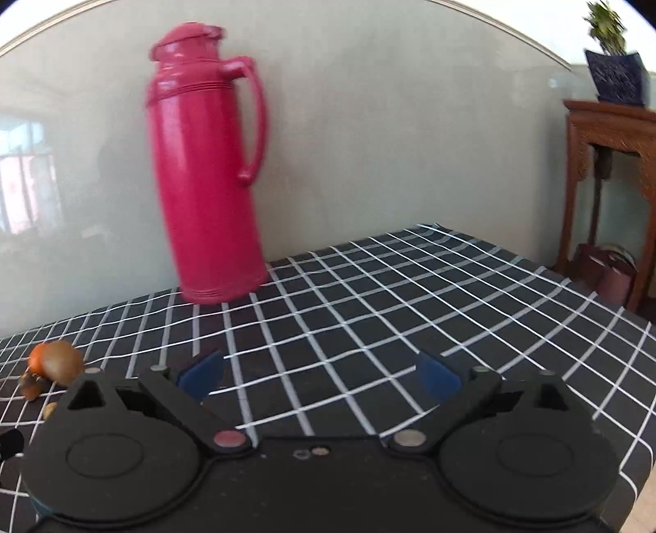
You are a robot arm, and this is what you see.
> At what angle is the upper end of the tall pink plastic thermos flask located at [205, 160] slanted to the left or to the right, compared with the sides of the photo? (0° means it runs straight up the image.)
5 deg left
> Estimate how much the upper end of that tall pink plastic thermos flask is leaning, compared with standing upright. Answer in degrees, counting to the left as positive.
-4
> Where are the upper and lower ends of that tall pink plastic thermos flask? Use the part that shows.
[201, 20] and [226, 301]
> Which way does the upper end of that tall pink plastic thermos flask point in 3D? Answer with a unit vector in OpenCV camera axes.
x=-0.06, y=-0.94, z=-0.32
